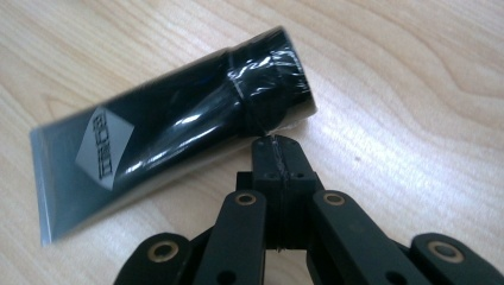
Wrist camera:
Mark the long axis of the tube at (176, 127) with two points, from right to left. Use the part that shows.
(302, 67) and (13, 204)
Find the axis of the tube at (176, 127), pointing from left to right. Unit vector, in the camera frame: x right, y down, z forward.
(0.90, -0.39, -0.17)
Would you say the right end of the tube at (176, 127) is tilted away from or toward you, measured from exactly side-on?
toward
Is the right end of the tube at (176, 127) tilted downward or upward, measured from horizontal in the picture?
up
